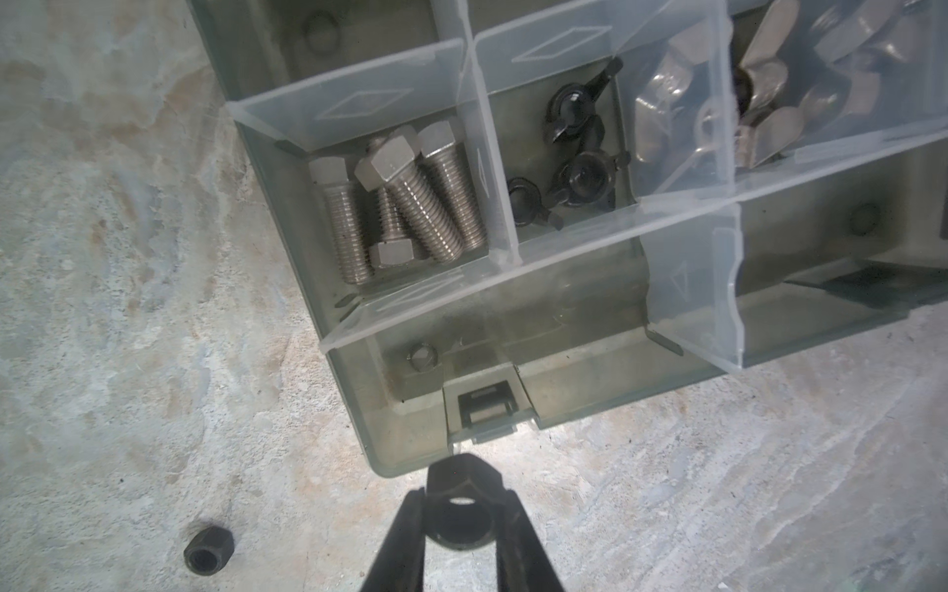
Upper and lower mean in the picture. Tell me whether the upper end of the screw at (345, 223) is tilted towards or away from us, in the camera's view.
towards

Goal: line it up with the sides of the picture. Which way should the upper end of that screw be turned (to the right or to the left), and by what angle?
turn it 13° right

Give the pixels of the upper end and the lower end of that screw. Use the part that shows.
(330, 156) and (359, 284)

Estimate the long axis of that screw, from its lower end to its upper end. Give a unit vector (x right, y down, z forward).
[-0.07, -0.91, -0.41]

